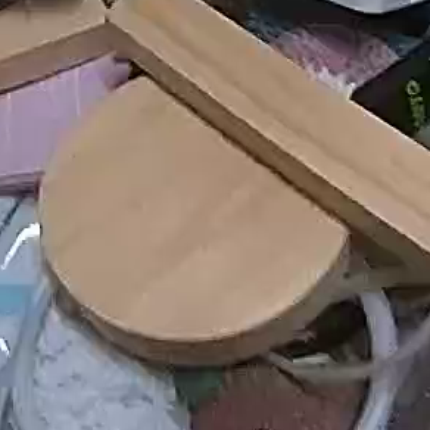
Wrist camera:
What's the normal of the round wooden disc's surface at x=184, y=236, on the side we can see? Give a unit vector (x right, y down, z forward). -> [-0.13, -0.43, -0.89]
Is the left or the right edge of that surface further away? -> left
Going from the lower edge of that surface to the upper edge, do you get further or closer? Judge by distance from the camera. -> further
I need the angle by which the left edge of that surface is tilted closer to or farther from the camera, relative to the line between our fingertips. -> farther by 8 deg
